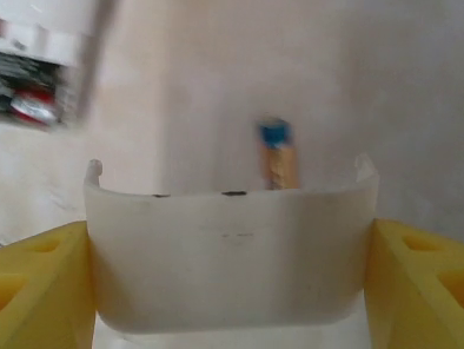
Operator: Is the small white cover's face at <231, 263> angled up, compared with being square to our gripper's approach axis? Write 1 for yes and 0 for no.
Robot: 1
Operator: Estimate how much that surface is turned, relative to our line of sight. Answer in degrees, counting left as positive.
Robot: -6
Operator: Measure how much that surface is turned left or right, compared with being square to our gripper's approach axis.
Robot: 4 degrees right
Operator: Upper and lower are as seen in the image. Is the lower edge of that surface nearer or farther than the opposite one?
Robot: Farther
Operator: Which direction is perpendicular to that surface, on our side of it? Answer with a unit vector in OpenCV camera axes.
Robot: x=0.08, y=0.49, z=-0.87
